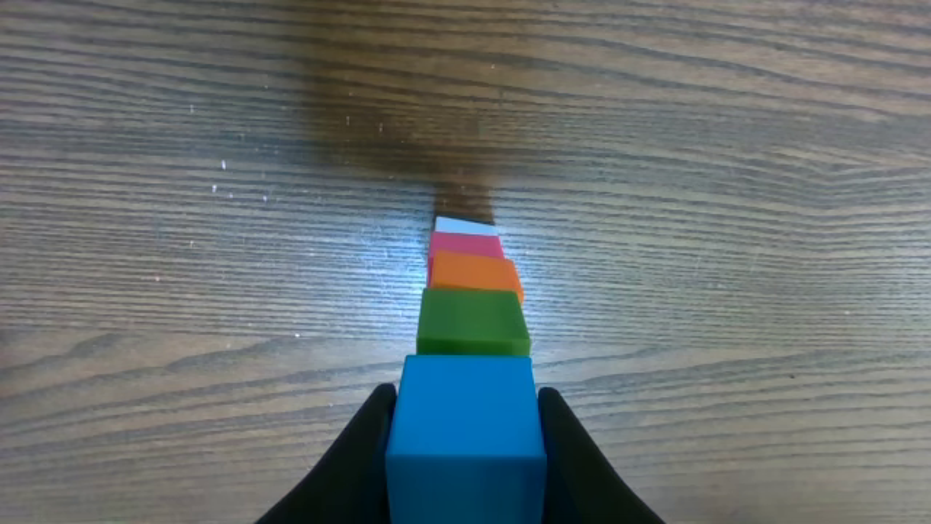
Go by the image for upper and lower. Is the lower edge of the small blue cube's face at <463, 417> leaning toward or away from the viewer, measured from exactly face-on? toward
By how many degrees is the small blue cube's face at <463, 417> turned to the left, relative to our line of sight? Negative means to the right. -1
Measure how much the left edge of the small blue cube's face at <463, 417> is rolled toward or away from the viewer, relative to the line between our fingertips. away by 1 deg
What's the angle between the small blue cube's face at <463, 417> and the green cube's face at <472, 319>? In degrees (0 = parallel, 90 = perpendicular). 3 deg
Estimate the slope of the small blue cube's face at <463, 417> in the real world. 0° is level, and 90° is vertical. 84 deg
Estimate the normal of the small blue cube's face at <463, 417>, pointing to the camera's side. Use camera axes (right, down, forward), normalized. [0.01, -0.89, -0.45]
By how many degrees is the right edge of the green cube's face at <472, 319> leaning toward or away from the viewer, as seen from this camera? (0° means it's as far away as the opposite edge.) away by 3 deg
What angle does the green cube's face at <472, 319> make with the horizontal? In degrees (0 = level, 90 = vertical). 87 deg
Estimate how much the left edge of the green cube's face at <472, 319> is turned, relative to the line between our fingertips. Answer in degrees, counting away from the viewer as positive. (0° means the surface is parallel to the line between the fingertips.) 0
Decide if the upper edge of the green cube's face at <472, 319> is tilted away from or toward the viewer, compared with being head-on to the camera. away
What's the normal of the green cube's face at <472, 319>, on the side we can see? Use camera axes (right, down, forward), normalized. [0.02, -0.92, -0.40]
